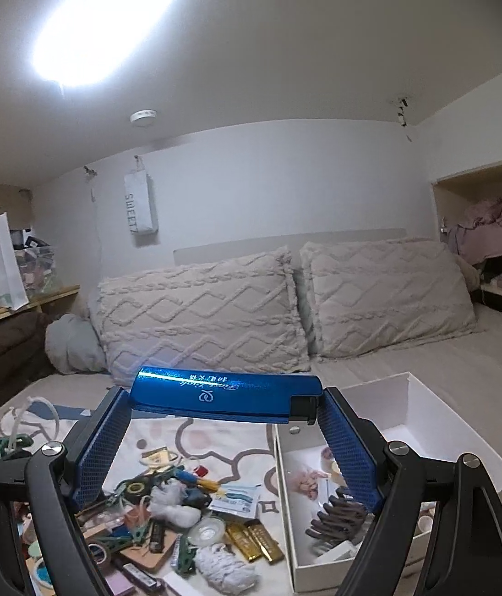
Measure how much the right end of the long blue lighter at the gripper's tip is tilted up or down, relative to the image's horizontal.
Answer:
Down by 4 deg
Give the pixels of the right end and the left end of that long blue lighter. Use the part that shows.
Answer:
(324, 401) and (129, 388)
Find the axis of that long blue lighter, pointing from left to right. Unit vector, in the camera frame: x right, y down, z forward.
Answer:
(1.00, 0.03, -0.03)
